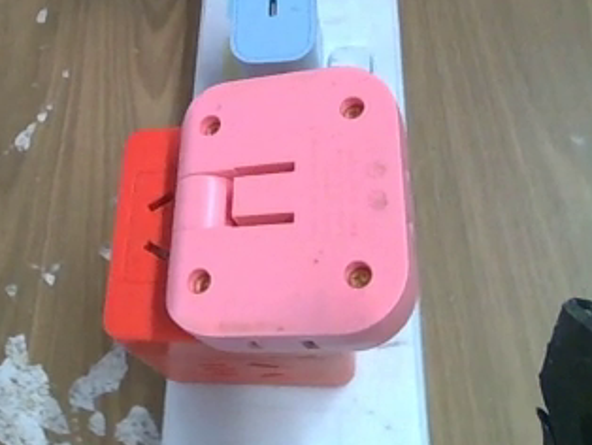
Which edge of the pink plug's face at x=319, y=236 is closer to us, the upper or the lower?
lower
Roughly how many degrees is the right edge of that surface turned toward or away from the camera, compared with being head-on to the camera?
toward by 14°
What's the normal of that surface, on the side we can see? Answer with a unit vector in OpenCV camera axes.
[-0.26, -0.36, -0.90]
